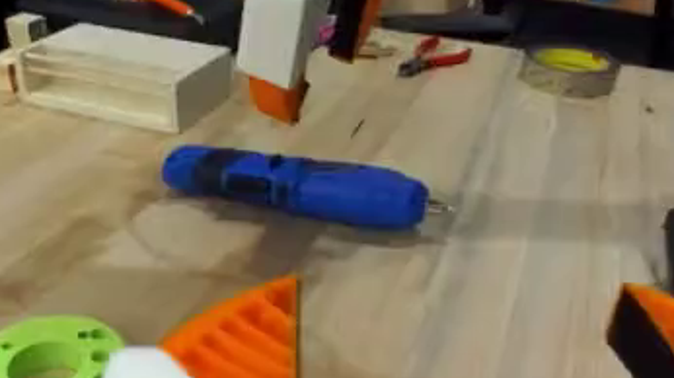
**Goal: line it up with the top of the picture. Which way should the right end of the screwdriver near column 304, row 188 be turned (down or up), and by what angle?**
turn it up by 10 degrees

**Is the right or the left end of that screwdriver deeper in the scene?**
left

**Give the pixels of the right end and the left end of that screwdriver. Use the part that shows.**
column 446, row 213 and column 163, row 162

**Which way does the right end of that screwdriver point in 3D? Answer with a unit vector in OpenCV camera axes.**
x=0.96, y=0.18, z=-0.22

